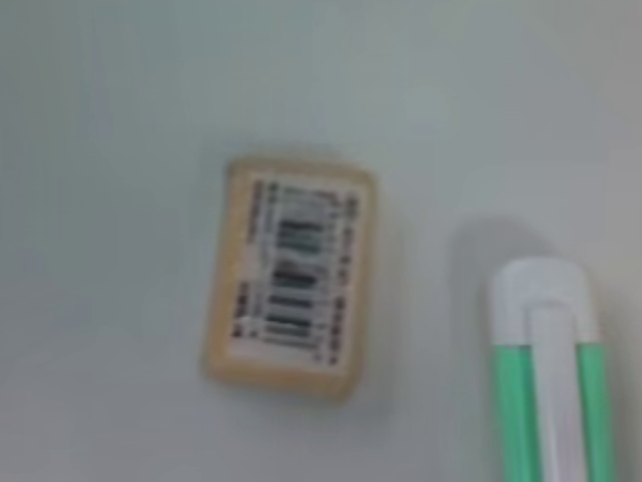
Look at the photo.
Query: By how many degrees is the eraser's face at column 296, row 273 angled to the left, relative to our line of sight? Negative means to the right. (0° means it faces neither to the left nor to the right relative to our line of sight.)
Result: 0
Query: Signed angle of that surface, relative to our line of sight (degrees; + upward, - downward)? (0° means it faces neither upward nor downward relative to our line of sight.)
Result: 2
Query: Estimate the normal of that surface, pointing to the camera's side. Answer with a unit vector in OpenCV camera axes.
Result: x=0.01, y=-0.06, z=-1.00
